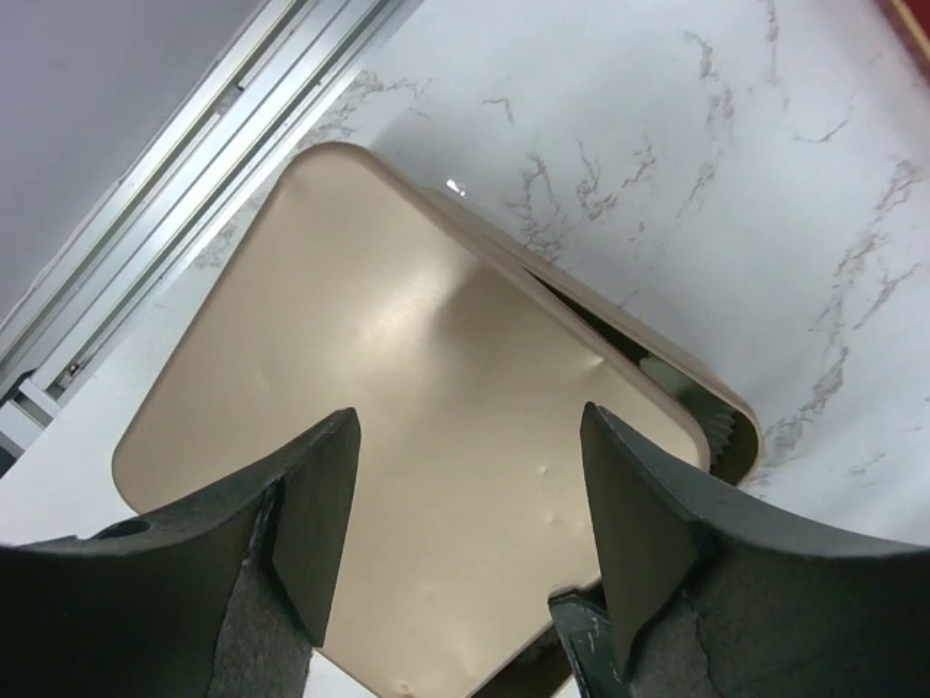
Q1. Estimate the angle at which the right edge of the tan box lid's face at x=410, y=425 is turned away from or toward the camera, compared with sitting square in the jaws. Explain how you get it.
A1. Normal (right, down, forward): (-0.15, 0.29, -0.95)
Line between the fingertips: (1.00, -0.01, -0.02)
Result: Toward by 7 deg

